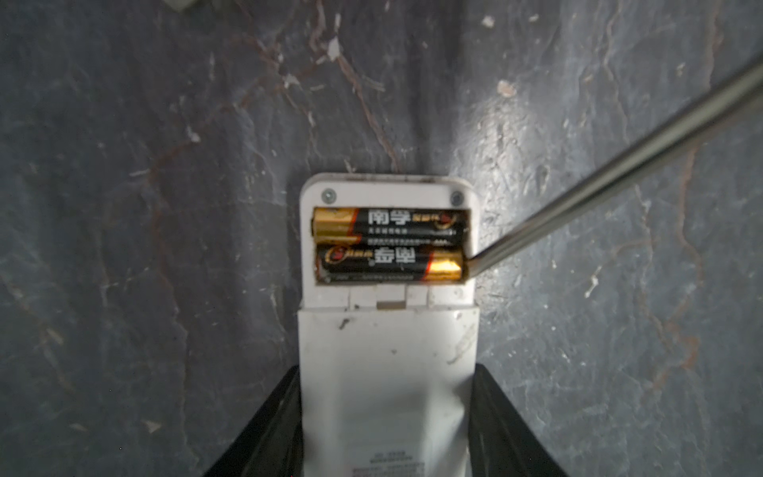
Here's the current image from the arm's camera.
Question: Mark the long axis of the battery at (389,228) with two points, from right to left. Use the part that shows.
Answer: (467,229) and (312,226)

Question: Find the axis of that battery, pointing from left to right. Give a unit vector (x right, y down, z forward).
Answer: (1.00, 0.02, 0.10)

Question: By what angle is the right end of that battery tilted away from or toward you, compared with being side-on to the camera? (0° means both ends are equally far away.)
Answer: Away from me by 8°.

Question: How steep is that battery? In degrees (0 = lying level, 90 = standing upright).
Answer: 1°.

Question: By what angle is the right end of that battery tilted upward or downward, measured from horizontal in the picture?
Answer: Downward by 1°.

